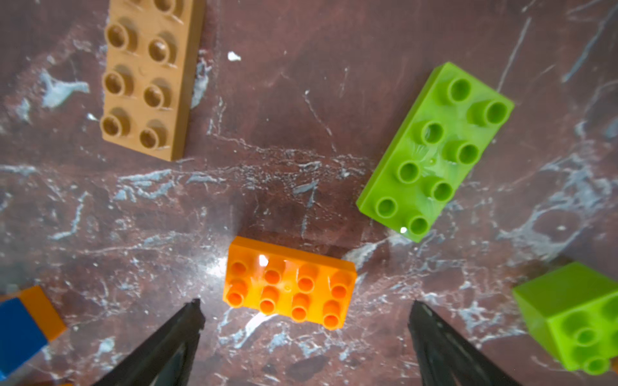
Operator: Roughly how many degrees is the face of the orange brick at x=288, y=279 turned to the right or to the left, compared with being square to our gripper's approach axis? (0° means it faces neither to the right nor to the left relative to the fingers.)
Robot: 2 deg to the left
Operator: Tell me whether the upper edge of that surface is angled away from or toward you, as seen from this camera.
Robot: toward me
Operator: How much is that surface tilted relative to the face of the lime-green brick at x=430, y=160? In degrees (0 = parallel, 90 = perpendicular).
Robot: 4 deg
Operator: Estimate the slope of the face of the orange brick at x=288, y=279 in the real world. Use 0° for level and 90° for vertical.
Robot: 5 deg
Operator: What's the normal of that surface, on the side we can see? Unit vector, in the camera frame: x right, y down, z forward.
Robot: (-0.02, 0.19, -0.98)
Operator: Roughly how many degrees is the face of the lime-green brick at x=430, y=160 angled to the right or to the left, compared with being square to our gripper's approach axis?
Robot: 4 deg to the left
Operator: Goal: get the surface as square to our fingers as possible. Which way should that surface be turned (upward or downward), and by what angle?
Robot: turn it 12 deg downward
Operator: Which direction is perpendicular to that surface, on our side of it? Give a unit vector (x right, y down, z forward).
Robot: (-0.05, 0.26, -0.96)
